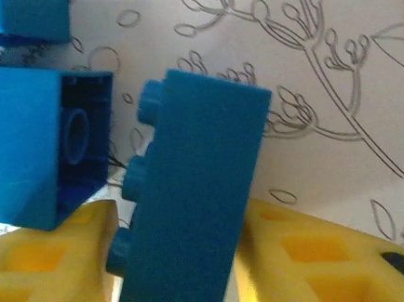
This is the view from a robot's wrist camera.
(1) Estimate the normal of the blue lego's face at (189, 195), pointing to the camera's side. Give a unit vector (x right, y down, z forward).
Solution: [-0.02, 0.22, -0.97]
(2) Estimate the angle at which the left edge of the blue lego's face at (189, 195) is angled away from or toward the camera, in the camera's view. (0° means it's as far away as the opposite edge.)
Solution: 4 degrees away
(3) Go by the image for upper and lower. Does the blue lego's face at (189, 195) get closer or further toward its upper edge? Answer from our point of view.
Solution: Closer
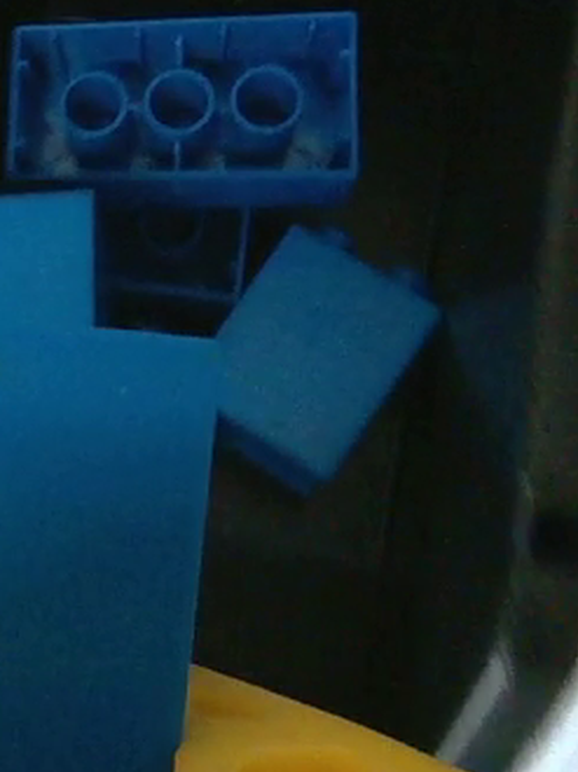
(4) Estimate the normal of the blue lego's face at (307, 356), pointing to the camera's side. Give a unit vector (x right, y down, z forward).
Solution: [0.10, -0.17, -0.98]
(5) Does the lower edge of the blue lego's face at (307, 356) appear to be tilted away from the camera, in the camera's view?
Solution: No
